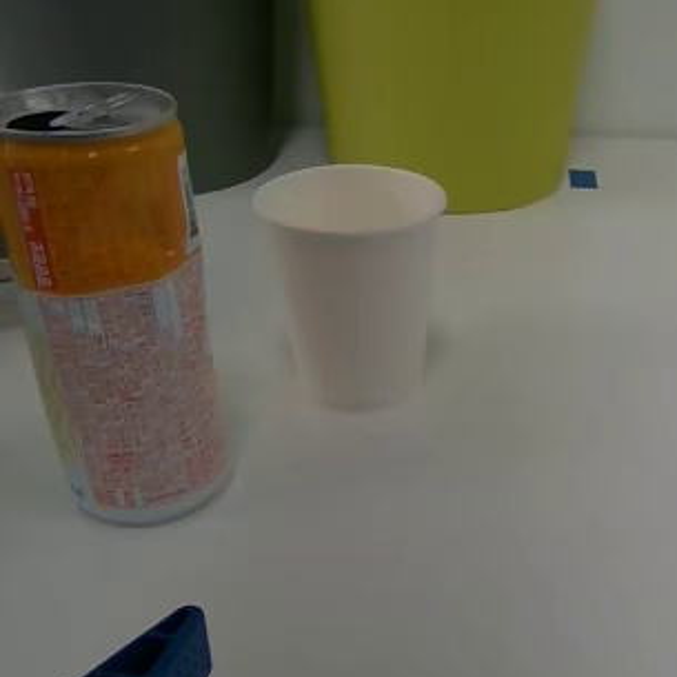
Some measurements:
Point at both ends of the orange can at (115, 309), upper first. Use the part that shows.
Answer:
(82, 85) and (148, 522)
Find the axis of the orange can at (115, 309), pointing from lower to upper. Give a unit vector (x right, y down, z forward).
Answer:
[0.00, -0.86, -0.50]
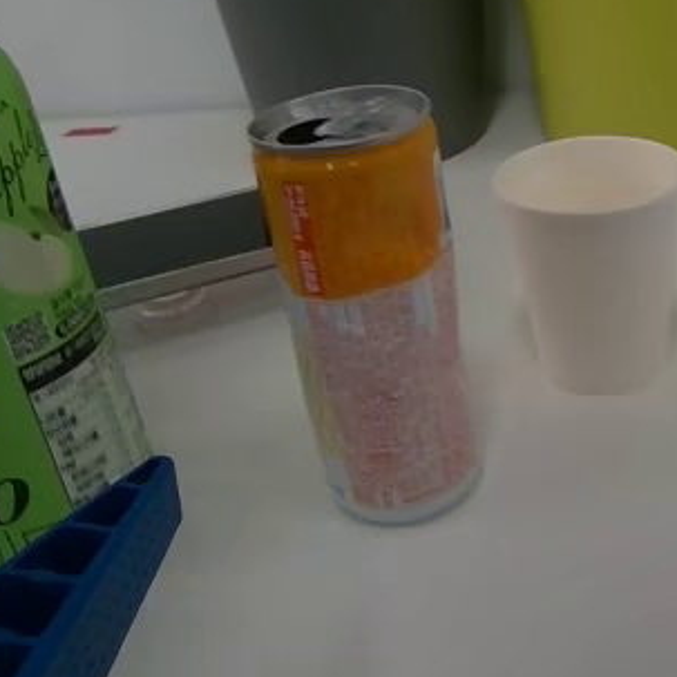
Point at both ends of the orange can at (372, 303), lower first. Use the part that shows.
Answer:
(408, 524) and (337, 88)
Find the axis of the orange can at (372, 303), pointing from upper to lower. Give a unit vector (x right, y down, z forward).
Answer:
[0.16, 0.83, 0.53]
